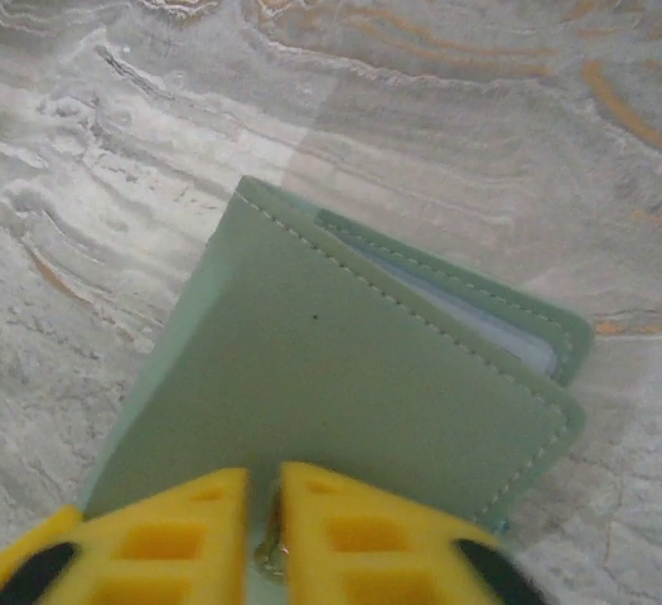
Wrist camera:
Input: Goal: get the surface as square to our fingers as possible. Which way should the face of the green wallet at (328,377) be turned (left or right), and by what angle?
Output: Turn it right by 16 degrees
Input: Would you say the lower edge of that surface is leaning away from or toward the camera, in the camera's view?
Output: Away from the camera
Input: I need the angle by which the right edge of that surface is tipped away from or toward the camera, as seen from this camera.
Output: Toward the camera by 8 degrees
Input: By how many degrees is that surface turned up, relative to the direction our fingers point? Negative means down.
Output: 16
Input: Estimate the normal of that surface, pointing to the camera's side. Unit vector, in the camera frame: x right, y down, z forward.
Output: (-0.12, 0.16, -0.98)
